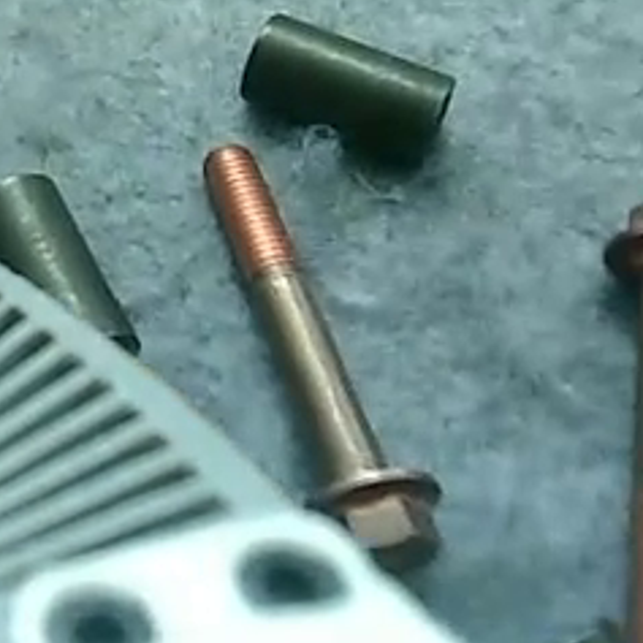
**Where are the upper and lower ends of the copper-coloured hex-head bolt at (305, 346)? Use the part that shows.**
(219, 147) and (401, 571)

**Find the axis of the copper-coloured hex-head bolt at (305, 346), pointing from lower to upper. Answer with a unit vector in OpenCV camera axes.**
[-0.32, -0.80, 0.50]

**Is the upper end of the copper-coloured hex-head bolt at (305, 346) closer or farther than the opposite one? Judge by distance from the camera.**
farther

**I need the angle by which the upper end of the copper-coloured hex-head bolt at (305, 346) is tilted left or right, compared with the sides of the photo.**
left by 23°

